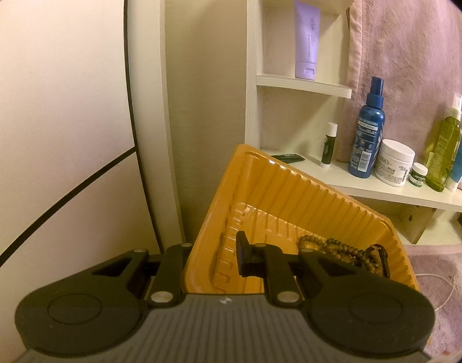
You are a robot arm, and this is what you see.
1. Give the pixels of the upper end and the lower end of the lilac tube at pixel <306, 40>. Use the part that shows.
<306, 1> and <305, 79>
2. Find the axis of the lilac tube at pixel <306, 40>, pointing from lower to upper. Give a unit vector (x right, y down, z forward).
[0.01, -0.86, -0.51]
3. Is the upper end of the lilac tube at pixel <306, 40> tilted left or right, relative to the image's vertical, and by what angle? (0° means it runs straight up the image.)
1 deg right
